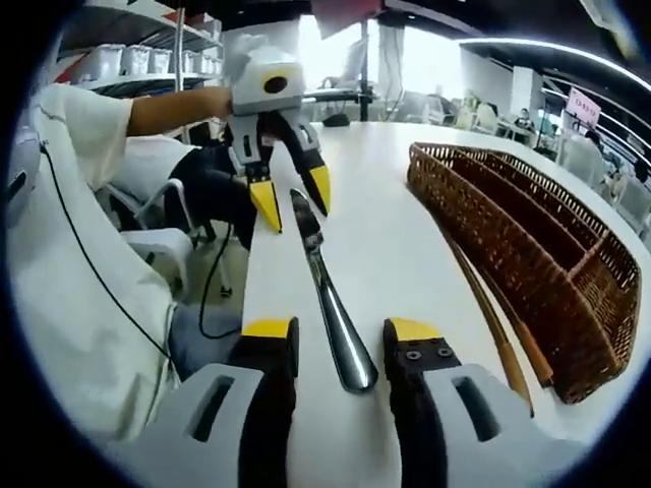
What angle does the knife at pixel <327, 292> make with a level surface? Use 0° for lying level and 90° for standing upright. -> 0°
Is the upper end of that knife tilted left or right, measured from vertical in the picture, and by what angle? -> 18° left
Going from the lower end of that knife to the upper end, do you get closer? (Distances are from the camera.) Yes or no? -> No
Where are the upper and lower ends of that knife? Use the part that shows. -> <296, 188> and <362, 392>
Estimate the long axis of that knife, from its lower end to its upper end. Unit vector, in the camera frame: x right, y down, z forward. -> (-0.23, -0.63, 0.74)
